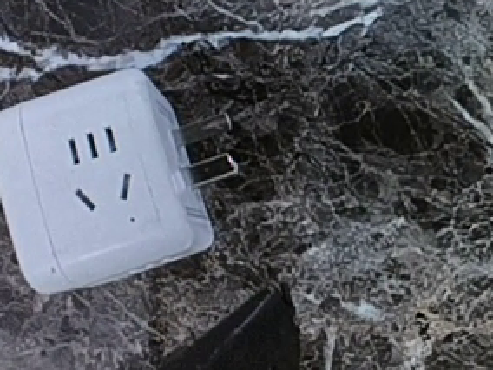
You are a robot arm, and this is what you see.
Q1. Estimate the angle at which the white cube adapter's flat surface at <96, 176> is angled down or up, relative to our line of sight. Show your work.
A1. Normal (right, down, forward): (-0.07, -0.07, -1.00)
Result: 5 degrees up

